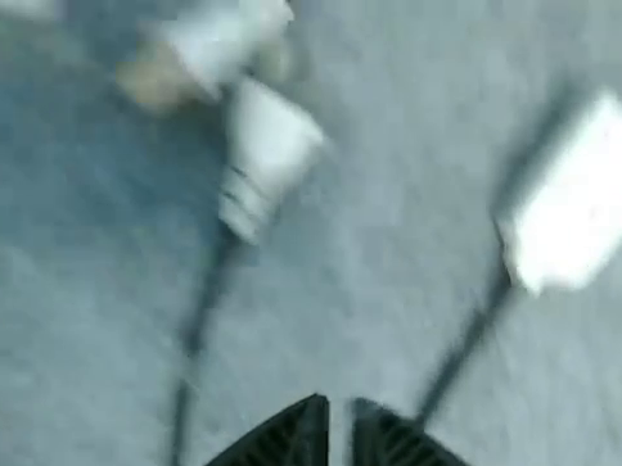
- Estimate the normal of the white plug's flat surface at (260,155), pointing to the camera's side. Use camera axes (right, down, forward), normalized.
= x=0.08, y=-0.07, z=-0.99
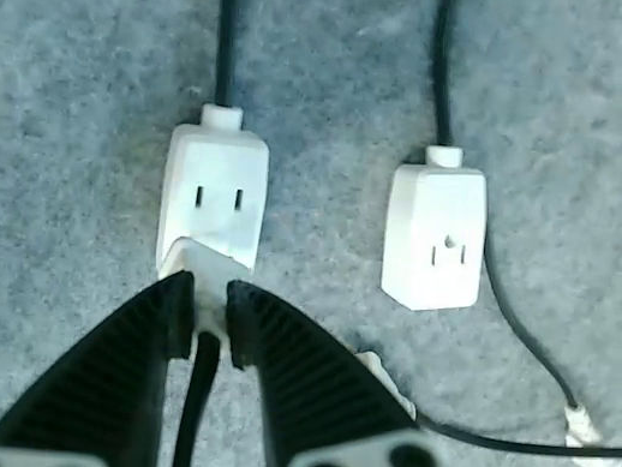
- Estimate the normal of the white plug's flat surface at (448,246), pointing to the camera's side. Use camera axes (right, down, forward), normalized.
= x=0.31, y=0.31, z=-0.90
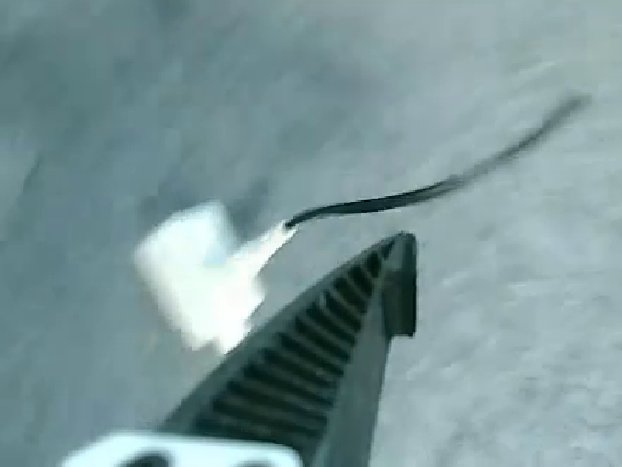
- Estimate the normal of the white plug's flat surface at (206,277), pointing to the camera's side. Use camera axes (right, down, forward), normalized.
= x=-0.02, y=-0.12, z=-0.99
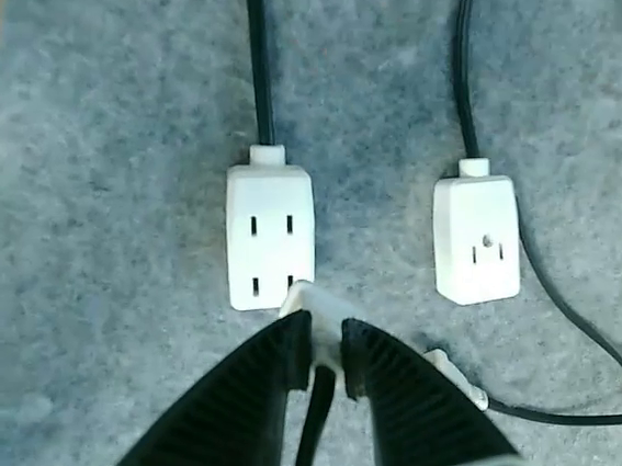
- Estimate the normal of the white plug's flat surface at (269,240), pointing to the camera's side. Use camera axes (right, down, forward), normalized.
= x=0.21, y=0.26, z=-0.94
